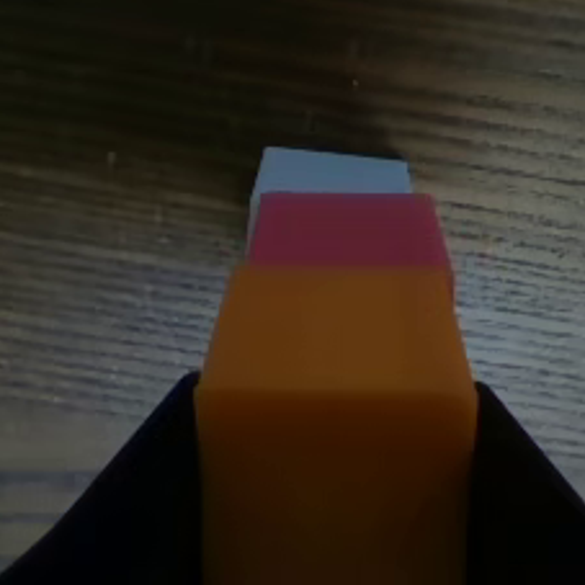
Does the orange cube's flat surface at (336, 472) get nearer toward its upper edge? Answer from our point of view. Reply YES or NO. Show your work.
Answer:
Normal (right, down, forward): (-0.05, 0.36, -0.93)
Result: YES
